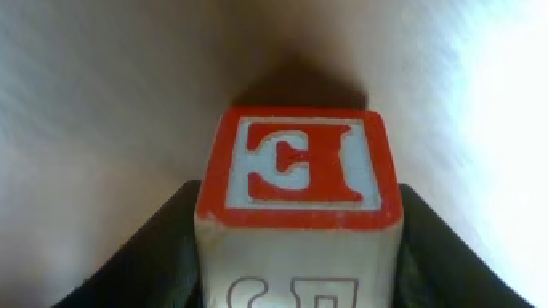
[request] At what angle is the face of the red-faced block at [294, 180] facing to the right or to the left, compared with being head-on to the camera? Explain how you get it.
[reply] Normal (right, down, forward): [0.00, -0.77, -0.64]
Result: 2 degrees to the right.
